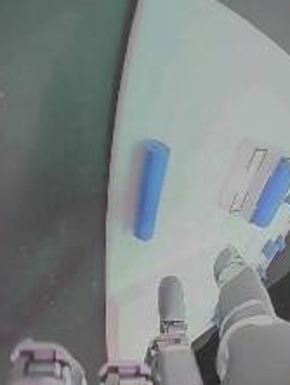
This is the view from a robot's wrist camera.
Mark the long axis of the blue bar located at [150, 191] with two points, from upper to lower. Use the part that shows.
[159, 141] and [143, 240]
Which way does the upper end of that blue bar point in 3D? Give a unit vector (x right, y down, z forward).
[0.15, -0.85, -0.50]
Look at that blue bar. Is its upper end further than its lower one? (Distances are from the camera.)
no
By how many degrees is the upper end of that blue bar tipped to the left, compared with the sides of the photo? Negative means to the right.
-9
